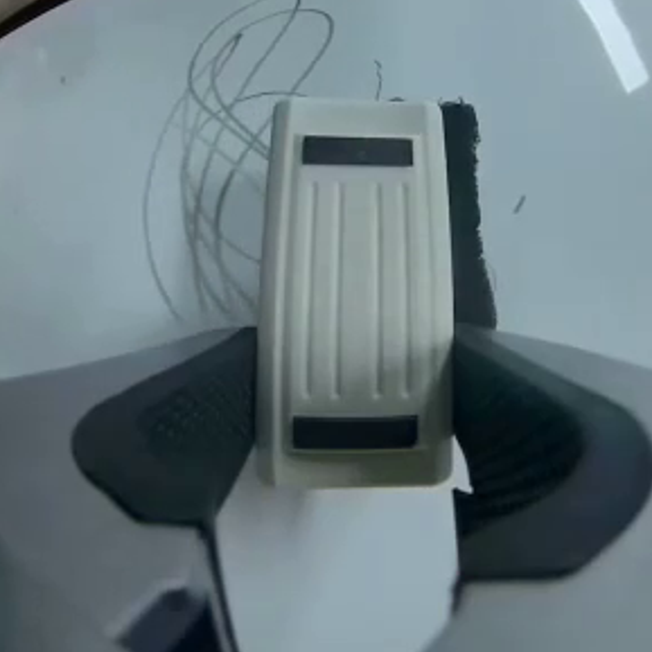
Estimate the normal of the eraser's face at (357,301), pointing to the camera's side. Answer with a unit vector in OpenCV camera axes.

(-0.03, 0.15, -0.99)

